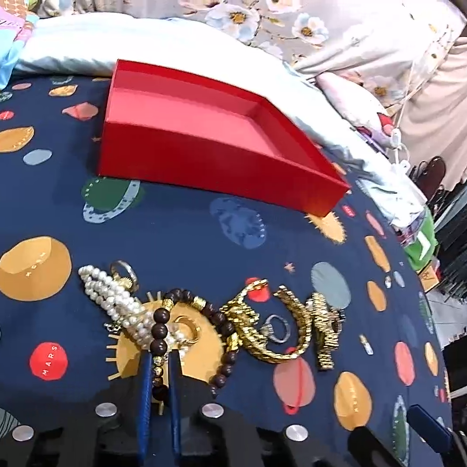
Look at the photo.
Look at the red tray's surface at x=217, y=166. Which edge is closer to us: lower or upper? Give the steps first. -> Normal (right, down, forward): [0.23, 0.77, -0.60]
Result: The upper edge.
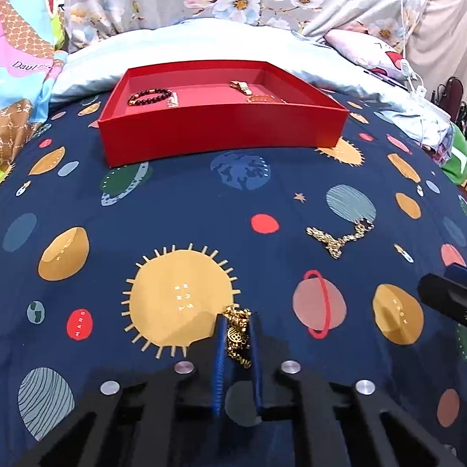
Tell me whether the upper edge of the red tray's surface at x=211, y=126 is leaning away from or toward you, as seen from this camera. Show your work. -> Normal (right, down, forward): [0.26, 0.78, -0.57]
Result: Toward me.
